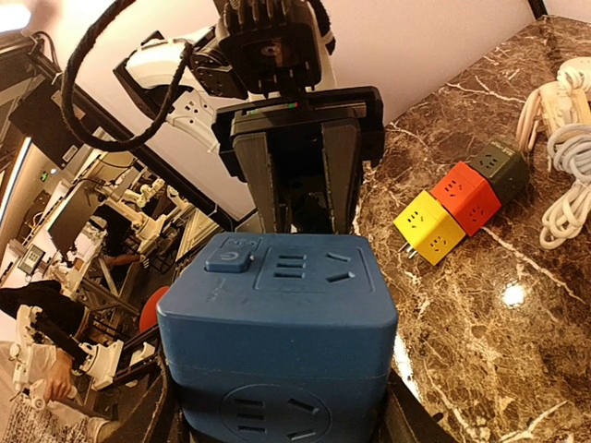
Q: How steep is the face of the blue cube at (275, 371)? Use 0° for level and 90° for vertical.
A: 67°
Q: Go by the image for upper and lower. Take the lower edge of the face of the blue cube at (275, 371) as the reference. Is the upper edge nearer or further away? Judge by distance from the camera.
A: nearer
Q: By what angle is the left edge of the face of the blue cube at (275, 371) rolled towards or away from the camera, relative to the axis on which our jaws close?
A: away by 4°
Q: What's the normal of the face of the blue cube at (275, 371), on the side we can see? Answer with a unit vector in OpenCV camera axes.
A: (-0.05, 0.23, -0.97)
